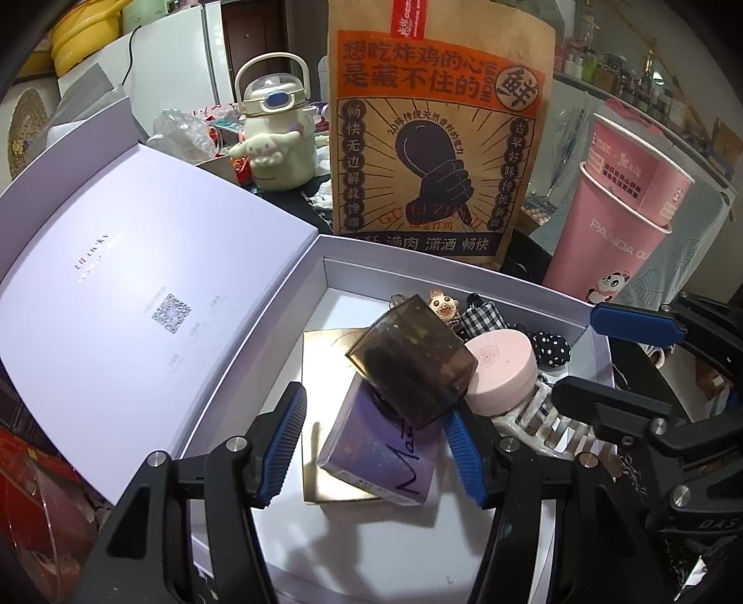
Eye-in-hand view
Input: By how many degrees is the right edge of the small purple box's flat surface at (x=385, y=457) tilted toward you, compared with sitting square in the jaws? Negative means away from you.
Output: -25
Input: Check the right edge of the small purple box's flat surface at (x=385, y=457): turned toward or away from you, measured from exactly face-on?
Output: away
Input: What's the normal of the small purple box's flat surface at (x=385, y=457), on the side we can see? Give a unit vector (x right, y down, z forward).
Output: [0.44, -0.51, -0.74]
